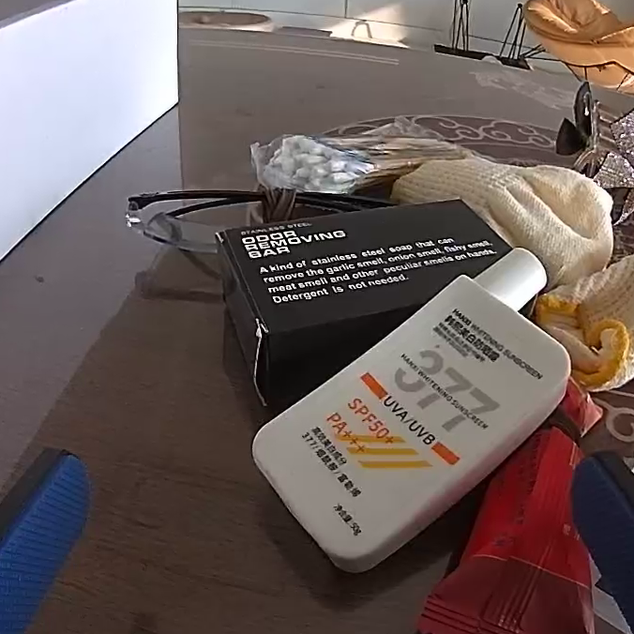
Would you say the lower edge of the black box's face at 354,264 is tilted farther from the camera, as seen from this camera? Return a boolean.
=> False
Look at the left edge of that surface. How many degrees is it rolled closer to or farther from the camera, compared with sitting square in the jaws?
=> 3 degrees closer to the camera.
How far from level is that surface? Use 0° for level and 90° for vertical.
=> 3 degrees.
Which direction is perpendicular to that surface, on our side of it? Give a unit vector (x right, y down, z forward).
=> [0.06, -0.72, -0.69]
